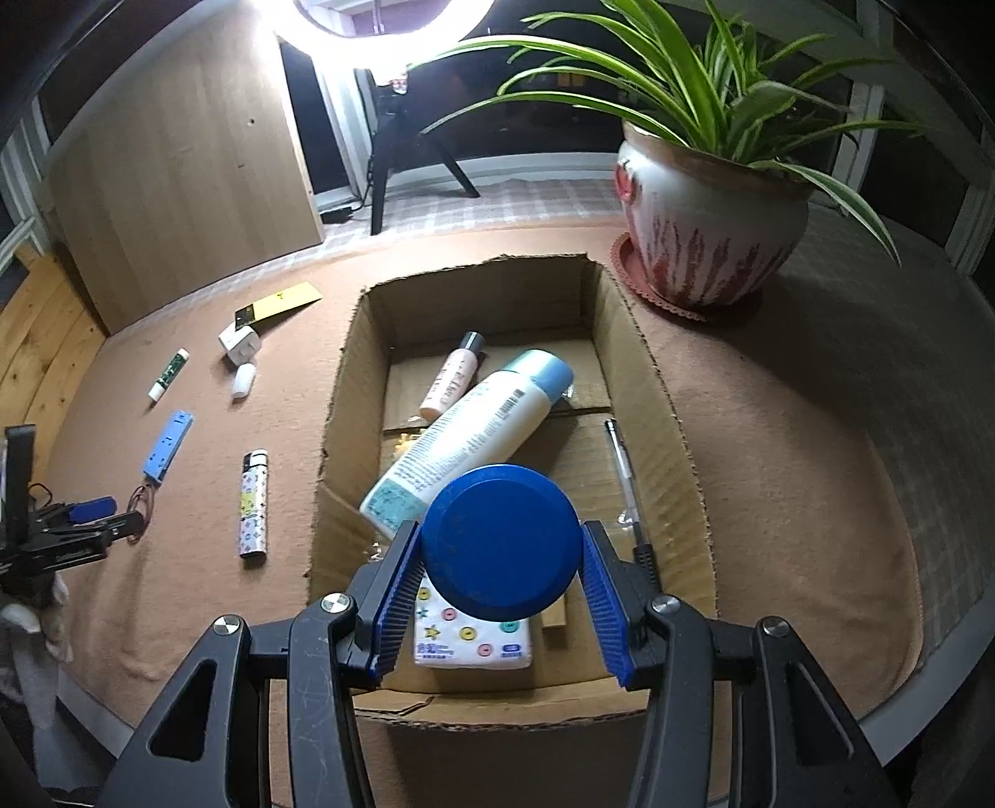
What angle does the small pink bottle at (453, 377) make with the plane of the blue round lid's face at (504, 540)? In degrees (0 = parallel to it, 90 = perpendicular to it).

12°

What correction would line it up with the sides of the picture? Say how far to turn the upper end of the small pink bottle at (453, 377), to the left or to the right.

turn it to the left by 32°

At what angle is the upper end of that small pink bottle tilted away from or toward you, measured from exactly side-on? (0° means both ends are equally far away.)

away from me by 33°

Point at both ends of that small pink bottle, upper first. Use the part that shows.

(480, 334) and (426, 420)

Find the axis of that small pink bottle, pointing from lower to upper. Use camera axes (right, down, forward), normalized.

(0.39, -0.75, 0.53)

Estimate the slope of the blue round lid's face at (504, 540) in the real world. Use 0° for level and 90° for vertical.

13°

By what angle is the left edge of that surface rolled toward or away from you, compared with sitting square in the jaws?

away from me by 1°

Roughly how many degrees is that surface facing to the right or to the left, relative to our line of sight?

0°

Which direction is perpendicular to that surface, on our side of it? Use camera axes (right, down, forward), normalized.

(-0.02, -0.39, -0.92)

